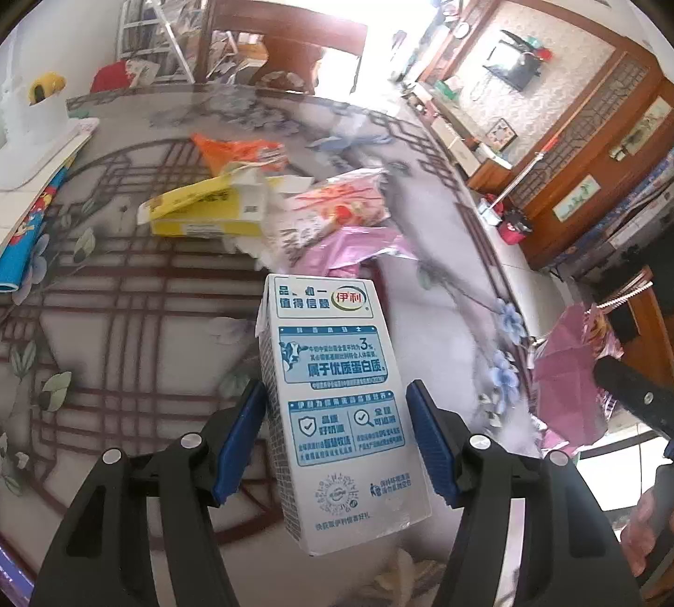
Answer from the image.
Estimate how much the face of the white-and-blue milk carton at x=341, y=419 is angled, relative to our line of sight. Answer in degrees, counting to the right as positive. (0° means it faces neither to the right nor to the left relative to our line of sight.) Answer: 22
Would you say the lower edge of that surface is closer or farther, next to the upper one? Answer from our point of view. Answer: closer
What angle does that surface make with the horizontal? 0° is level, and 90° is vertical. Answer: 3°
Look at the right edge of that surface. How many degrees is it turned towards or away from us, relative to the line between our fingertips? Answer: away from us by 20°
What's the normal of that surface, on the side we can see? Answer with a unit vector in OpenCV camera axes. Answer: (0.35, -0.51, -0.78)
